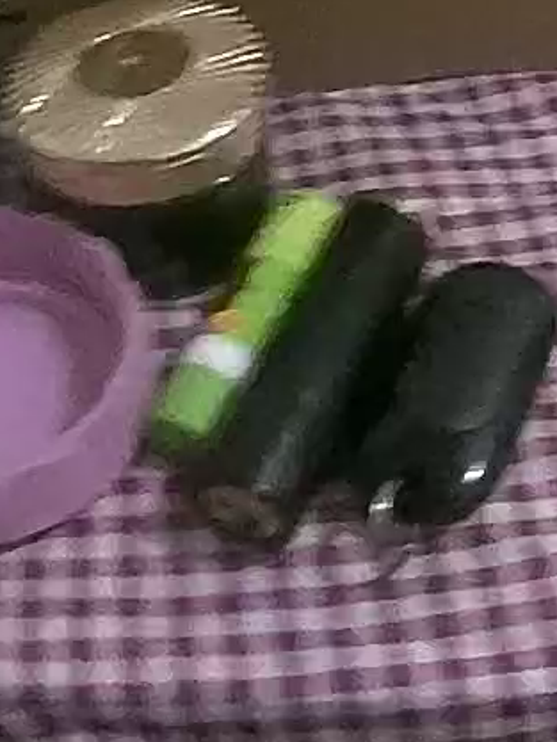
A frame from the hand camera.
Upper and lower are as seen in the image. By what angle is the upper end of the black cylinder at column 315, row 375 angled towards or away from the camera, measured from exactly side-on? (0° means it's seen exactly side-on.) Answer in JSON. {"direction": "away", "degrees": 32}
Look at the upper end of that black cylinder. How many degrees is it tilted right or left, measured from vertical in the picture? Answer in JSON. {"direction": "right", "degrees": 29}
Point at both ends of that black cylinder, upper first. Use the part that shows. column 405, row 213 and column 223, row 535
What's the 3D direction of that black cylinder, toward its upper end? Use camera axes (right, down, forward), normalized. x=0.44, y=-0.74, z=0.51
